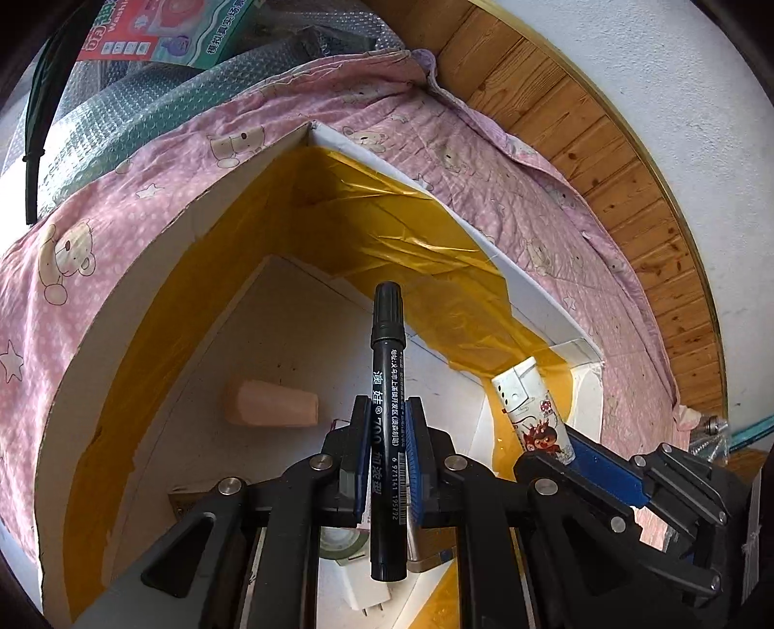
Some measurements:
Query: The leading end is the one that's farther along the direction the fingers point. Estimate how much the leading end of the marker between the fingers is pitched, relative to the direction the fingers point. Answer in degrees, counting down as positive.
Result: -45
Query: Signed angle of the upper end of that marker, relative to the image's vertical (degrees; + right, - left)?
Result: 0
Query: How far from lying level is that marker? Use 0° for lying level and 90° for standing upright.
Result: 12 degrees.
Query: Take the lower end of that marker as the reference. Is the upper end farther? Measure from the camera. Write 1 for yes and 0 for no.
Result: 1
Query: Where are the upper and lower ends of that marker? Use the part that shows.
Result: (387,281) and (388,581)
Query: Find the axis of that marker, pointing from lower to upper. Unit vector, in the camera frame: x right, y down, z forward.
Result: x=0.00, y=-0.84, z=0.54
